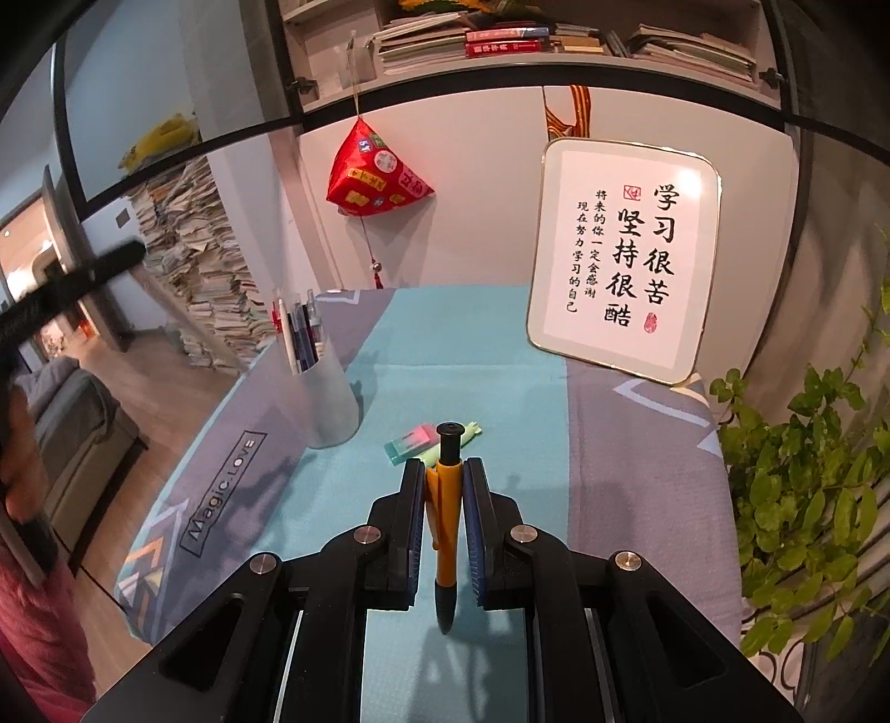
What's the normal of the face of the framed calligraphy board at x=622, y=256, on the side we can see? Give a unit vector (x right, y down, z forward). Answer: (-0.55, 0.23, -0.80)
